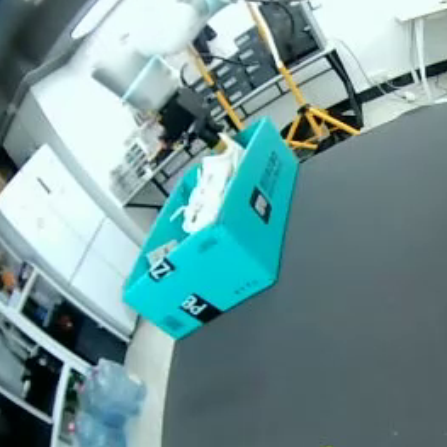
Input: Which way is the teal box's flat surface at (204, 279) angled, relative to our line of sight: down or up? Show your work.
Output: Normal (right, down, forward): (-0.19, 0.60, -0.78)
Result: Down.
